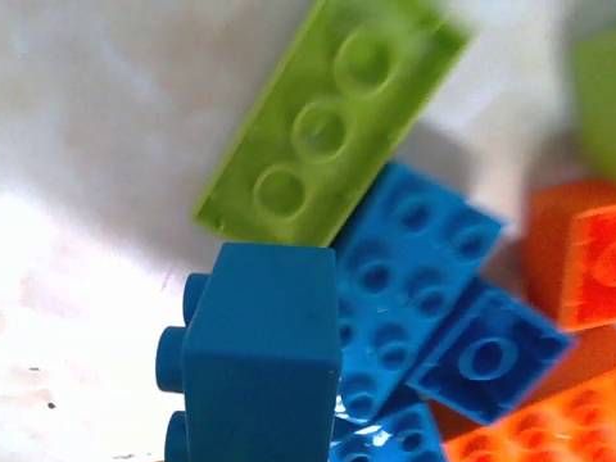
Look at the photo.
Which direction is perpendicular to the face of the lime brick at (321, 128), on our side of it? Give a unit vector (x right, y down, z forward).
[0.20, 0.29, -0.94]

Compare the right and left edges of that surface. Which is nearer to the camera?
Left.

